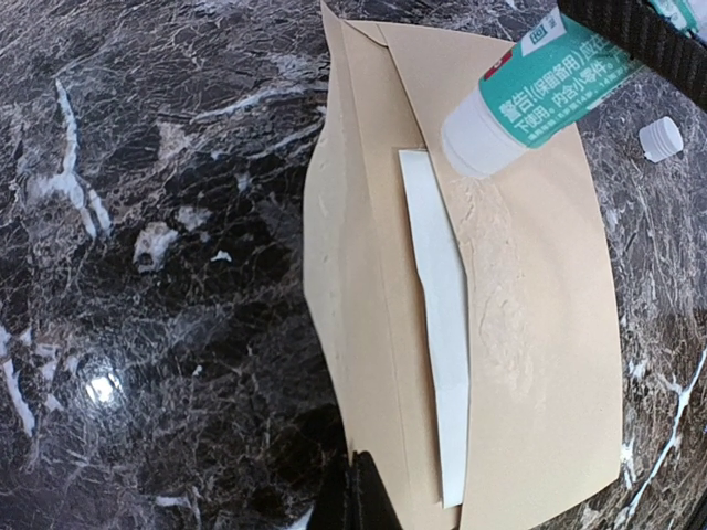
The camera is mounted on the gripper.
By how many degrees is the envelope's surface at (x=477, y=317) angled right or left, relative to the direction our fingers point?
right by 18 deg
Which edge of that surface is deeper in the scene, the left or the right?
right
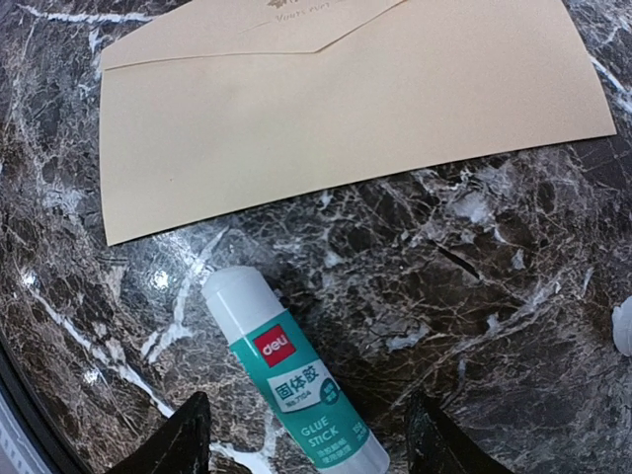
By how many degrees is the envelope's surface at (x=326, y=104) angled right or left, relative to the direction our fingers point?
left by 14 deg
